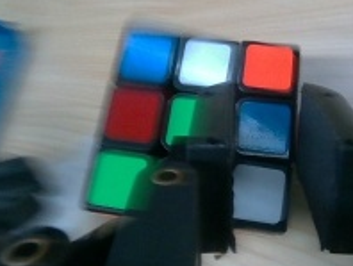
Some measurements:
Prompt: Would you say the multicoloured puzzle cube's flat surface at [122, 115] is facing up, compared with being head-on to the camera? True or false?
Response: True

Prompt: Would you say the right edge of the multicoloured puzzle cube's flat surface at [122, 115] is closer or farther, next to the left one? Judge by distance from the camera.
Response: Closer

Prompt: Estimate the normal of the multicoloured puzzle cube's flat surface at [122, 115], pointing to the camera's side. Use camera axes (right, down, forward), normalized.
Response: (-0.35, -0.28, -0.89)

